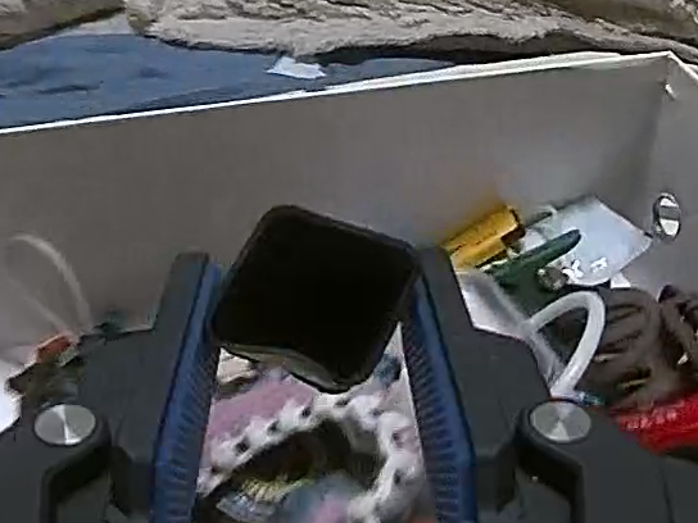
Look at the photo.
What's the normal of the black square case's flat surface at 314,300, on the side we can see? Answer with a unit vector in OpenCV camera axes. [-0.01, 0.19, -0.98]
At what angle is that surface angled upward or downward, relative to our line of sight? Downward by 14 degrees
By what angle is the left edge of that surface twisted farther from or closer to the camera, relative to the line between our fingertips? Farther from the camera by 5 degrees
